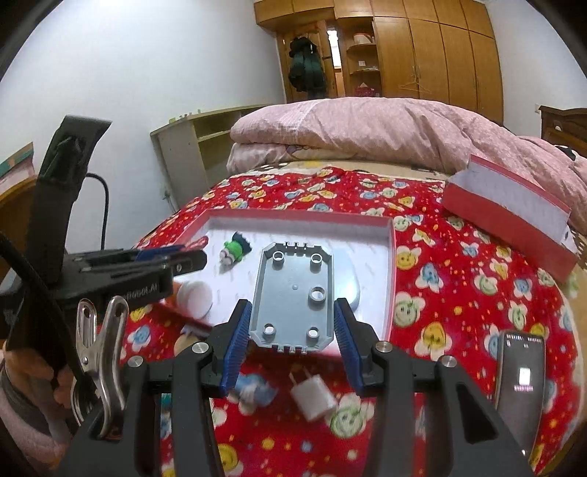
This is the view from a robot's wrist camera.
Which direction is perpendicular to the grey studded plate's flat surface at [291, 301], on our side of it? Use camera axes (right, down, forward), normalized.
(0.02, -0.59, -0.81)
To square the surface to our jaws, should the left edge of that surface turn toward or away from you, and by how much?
Turn it 1 degree away from me.
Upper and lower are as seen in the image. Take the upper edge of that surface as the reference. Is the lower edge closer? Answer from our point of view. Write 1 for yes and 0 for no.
1
